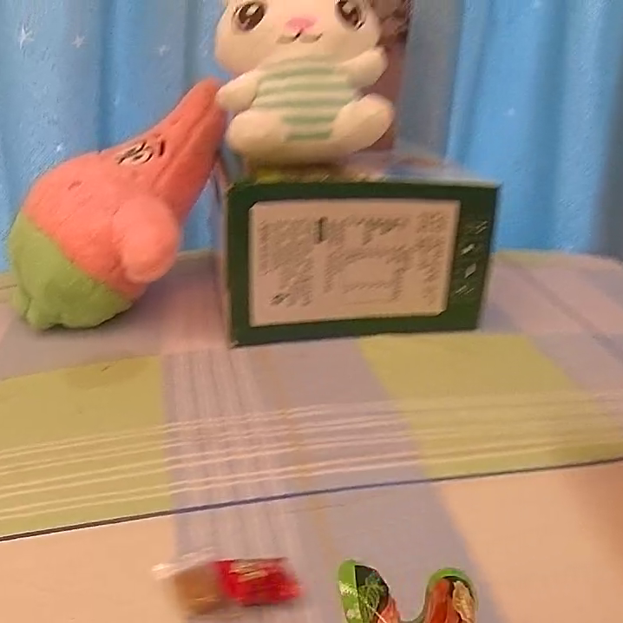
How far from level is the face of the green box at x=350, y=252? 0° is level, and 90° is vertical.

86°.

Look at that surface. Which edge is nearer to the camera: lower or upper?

Upper.

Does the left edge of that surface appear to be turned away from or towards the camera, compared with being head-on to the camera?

Towards.

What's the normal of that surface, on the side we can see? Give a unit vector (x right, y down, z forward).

[0.19, 0.35, -0.92]

